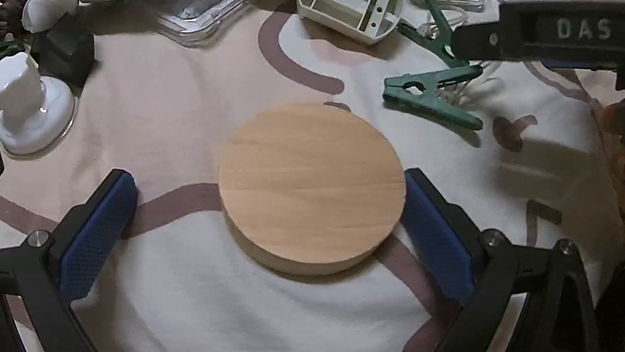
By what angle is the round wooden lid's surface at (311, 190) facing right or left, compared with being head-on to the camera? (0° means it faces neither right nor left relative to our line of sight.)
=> Right by 8 deg.
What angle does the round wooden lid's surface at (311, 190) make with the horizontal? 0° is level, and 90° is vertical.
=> 1 deg.
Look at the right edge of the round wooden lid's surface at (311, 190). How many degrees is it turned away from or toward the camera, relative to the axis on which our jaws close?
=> Toward by 1 deg.
